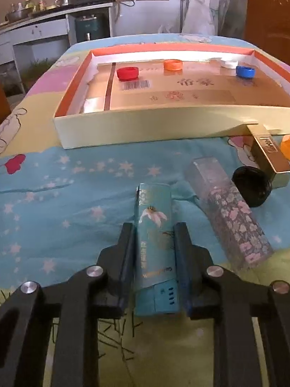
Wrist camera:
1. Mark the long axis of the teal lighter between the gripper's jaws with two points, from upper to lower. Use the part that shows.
153,183 and 157,315
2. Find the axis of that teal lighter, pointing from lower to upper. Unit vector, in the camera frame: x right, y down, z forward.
x=0.00, y=-0.83, z=0.55
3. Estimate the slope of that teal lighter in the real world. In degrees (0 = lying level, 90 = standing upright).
5 deg.
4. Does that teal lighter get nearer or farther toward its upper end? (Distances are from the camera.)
Farther.
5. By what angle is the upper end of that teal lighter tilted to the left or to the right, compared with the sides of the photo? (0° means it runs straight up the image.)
To the left by 2 deg.
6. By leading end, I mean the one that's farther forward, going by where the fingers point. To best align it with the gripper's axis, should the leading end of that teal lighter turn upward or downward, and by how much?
Turn it downward by 36 deg.
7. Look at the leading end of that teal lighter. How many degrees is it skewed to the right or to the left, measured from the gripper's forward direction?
To the left by 2 deg.
